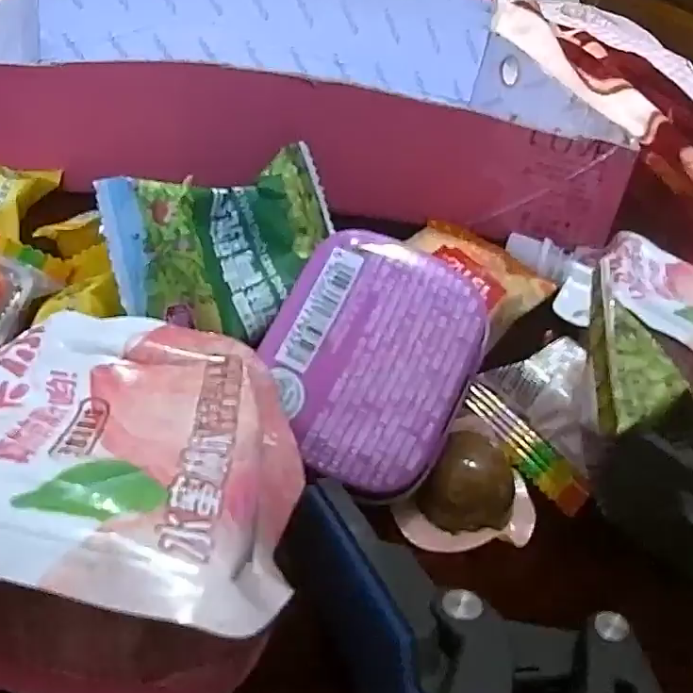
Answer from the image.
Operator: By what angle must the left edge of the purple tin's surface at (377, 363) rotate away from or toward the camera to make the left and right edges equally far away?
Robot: turn it away from the camera by 7°
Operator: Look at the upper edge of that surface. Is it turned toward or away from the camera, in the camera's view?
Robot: away
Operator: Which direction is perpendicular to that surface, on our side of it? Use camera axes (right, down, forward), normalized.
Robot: [0.06, -0.38, -0.92]
